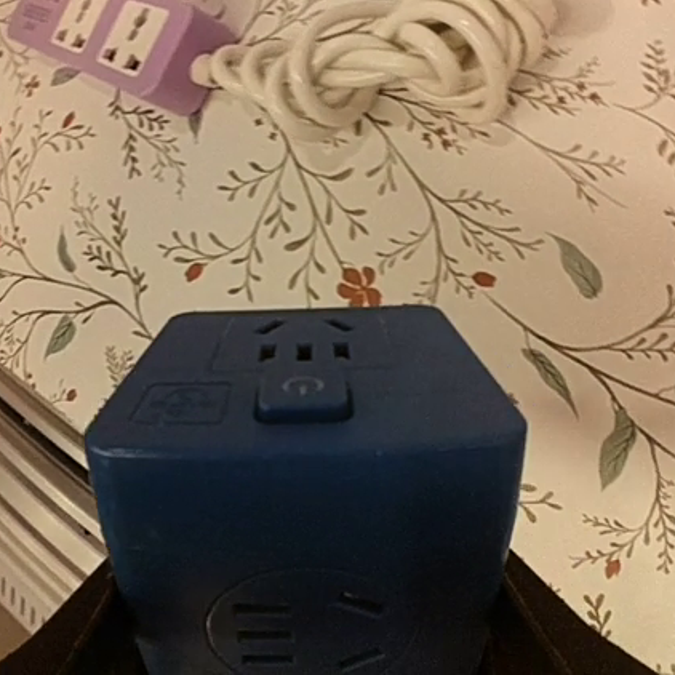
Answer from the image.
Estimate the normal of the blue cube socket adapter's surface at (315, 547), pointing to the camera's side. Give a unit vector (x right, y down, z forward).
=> x=0.06, y=0.30, z=-0.95
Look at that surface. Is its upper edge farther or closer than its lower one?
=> Closer.
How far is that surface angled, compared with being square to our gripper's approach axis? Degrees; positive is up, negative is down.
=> 12
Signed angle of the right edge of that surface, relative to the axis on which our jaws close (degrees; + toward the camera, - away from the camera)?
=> 0
